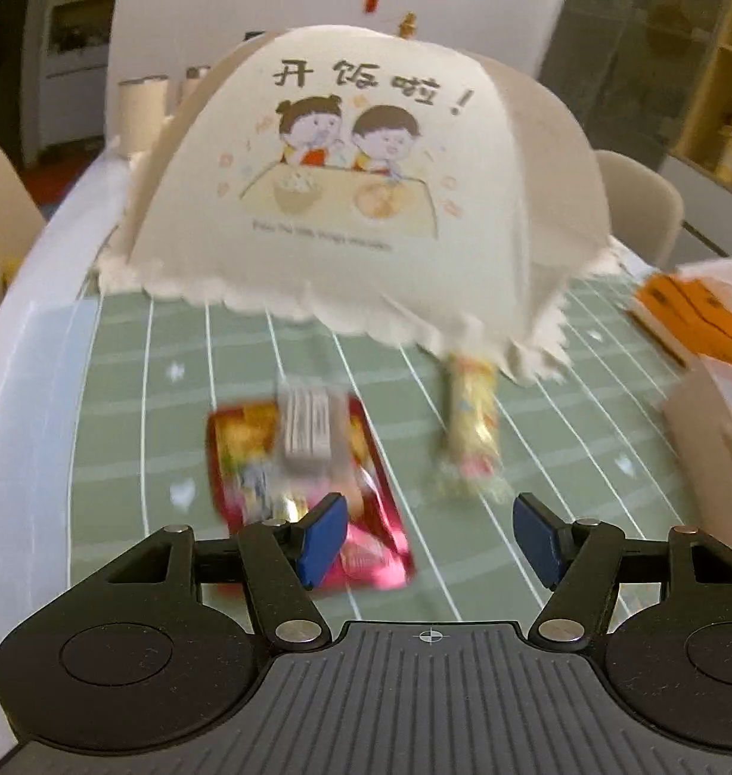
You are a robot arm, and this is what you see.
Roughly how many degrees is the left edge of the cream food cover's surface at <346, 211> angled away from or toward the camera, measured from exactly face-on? 5 deg away
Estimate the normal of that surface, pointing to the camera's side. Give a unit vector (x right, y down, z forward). x=-0.04, y=0.18, z=-0.98
